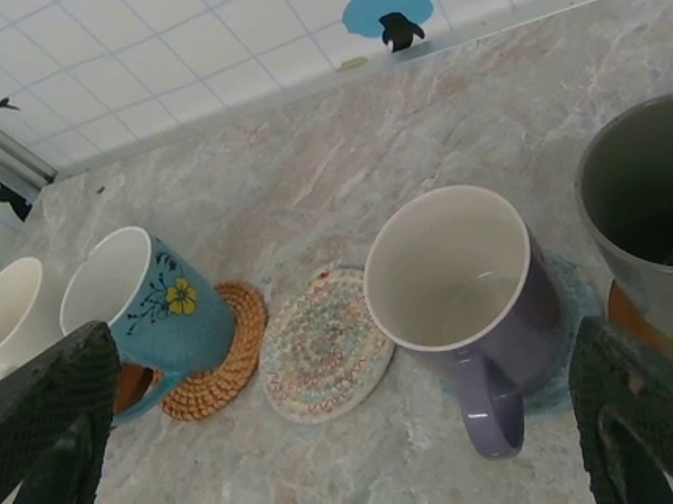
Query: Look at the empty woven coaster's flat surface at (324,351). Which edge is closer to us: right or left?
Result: the right edge
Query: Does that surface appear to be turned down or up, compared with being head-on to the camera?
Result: up
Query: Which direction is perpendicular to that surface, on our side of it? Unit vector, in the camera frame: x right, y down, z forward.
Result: (-0.53, -0.47, -0.70)
